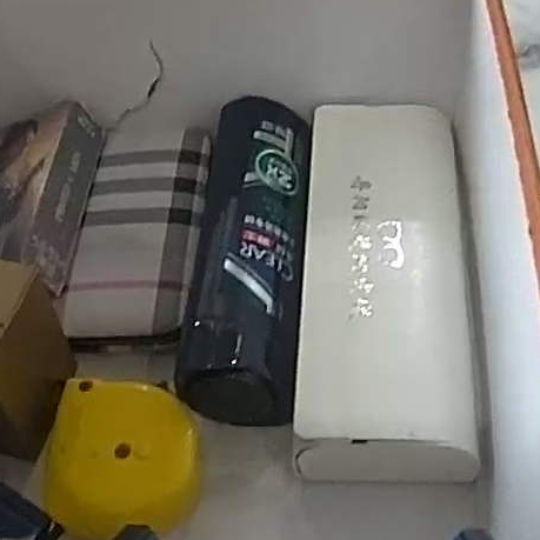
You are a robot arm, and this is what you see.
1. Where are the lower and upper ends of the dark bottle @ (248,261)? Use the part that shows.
(234,426) and (264,97)
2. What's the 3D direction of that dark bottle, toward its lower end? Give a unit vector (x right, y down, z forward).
x=-0.06, y=0.79, z=-0.61
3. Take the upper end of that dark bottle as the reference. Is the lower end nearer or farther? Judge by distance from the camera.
nearer
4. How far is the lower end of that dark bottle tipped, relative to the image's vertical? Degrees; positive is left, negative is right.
5
